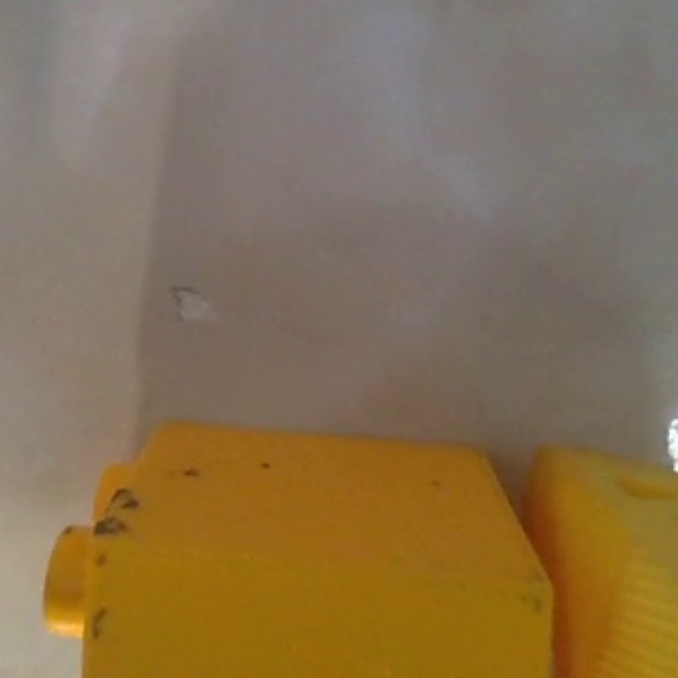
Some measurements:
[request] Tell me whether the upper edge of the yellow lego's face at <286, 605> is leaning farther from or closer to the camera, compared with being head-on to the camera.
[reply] closer
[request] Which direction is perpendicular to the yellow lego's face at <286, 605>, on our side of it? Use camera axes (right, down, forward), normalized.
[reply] (0.02, 0.11, -0.99)
